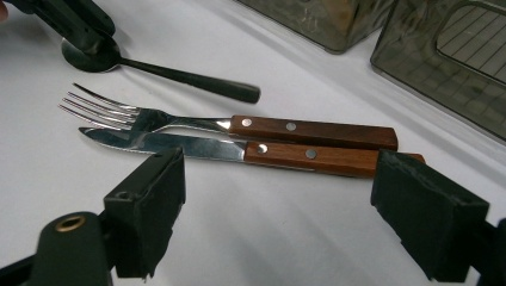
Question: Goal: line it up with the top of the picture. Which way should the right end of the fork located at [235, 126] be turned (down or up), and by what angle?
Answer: Turn it up by 5 deg.

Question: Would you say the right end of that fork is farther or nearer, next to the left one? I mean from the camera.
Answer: Nearer.

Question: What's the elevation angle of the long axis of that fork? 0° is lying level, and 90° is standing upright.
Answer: 3 deg.

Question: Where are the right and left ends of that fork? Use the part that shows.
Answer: [397, 140] and [58, 111]

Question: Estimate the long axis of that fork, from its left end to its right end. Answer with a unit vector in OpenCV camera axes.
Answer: [0.98, 0.09, -0.17]

